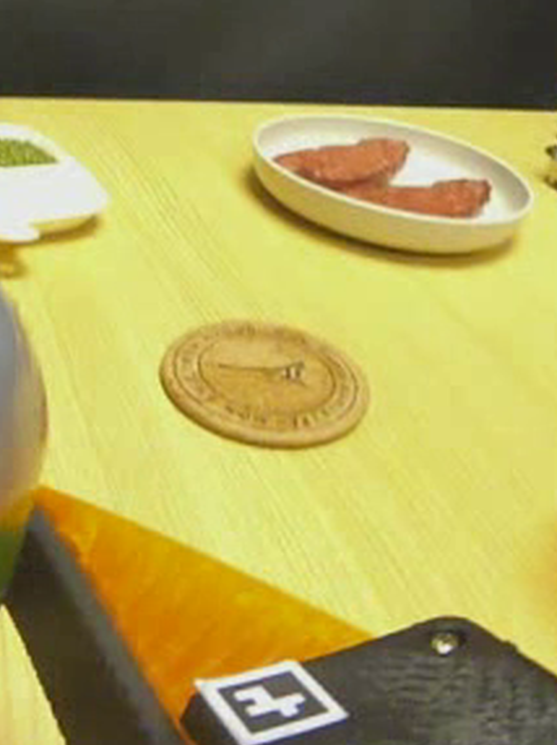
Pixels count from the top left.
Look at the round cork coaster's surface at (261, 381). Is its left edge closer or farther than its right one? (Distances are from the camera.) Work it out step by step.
Normal (right, down, forward): x=0.22, y=-0.78, z=-0.59
Result: closer

